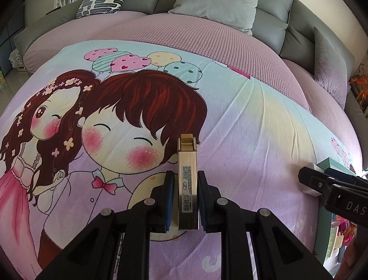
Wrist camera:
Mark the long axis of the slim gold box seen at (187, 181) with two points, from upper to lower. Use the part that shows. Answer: (187, 133) and (188, 229)
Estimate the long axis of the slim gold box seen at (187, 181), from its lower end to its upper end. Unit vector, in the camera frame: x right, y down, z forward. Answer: (-0.01, -0.89, 0.46)
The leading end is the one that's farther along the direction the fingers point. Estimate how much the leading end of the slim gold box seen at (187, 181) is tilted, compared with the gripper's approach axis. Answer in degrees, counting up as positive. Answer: 47
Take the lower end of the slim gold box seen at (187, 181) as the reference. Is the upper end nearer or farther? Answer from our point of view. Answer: Farther.
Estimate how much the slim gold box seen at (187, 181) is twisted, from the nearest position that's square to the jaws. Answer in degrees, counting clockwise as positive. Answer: 0
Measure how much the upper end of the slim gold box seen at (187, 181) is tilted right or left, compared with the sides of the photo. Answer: 1 degree left.
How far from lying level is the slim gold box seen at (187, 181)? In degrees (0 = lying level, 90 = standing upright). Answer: 0 degrees.
